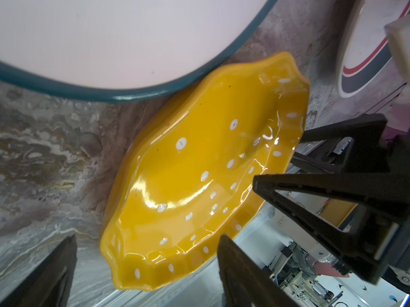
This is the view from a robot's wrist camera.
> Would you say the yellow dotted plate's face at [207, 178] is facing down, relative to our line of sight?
Yes.
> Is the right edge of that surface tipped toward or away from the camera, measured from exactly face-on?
Away from the camera.
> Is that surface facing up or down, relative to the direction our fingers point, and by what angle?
5° down.
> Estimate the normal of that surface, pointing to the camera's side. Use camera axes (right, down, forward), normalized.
x=0.66, y=0.51, z=-0.56
